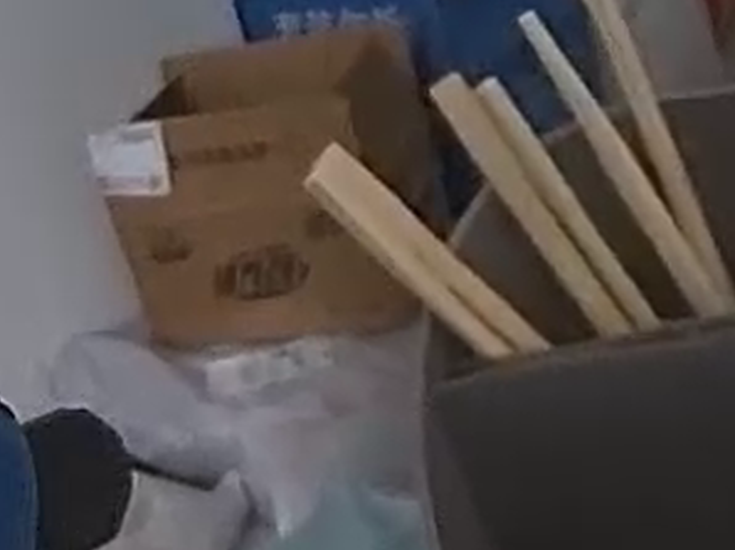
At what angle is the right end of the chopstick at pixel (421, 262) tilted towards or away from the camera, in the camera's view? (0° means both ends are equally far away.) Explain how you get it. Ends: right (527, 363); left (316, 159)
Axis, left to right (right, down, forward): (0.71, 0.68, 0.20)
Result: Away by 13 deg.
